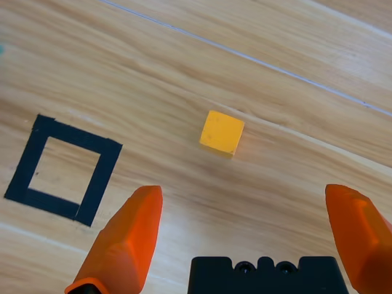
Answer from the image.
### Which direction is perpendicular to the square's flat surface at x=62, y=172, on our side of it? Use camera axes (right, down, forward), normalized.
(-0.04, -0.15, -0.99)

